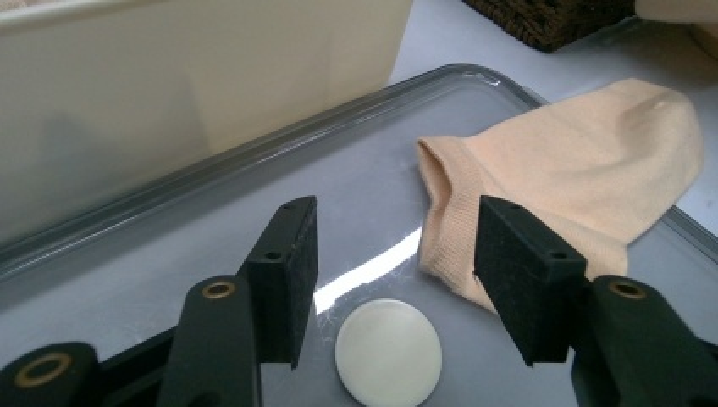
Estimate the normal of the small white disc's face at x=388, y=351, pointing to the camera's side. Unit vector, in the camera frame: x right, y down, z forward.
x=0.13, y=-0.55, z=-0.83

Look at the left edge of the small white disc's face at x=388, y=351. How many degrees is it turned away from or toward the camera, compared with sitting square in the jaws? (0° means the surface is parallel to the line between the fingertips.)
toward by 7 deg

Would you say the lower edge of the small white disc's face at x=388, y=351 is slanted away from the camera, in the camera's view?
no

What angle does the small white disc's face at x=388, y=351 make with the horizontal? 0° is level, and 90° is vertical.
1 deg

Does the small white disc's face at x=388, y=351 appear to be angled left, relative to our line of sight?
no

